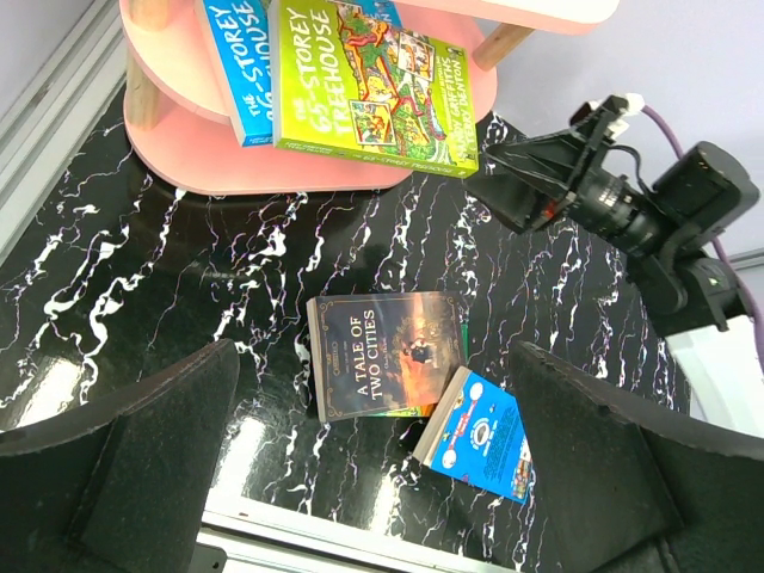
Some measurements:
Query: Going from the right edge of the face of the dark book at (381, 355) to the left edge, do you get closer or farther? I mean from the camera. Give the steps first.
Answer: Normal (right, down, forward): (0.48, -0.16, -0.86)
Result: closer
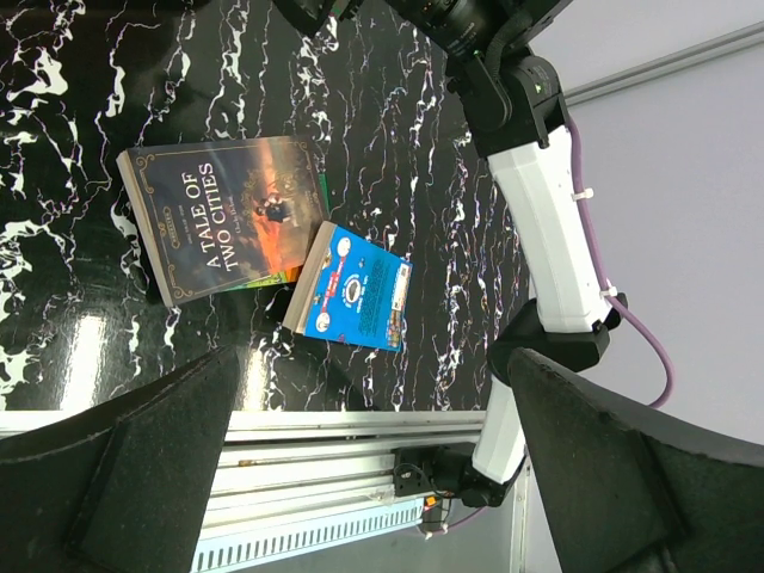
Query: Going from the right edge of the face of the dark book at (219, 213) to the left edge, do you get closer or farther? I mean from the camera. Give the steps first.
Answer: Normal (right, down, forward): (0.72, -0.01, -0.69)
Result: closer
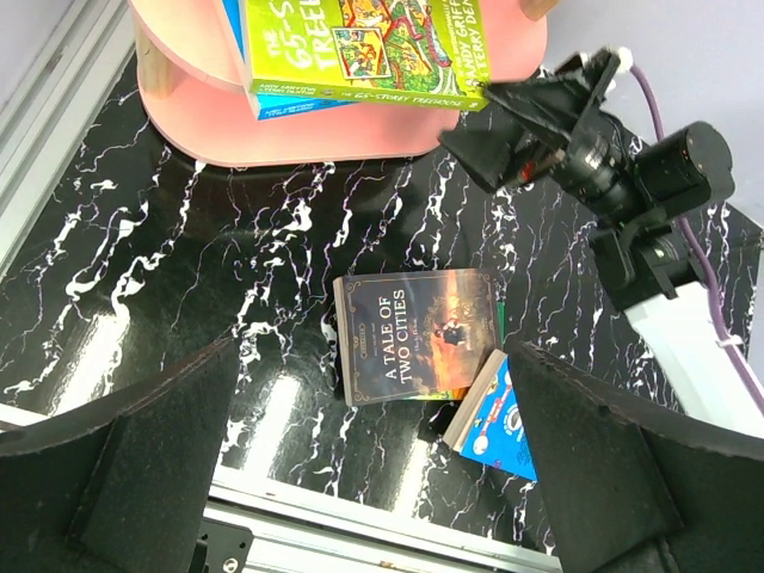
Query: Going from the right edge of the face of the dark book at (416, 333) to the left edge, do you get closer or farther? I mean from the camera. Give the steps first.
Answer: Normal (right, down, forward): (0.41, -0.08, -0.91)
Result: closer
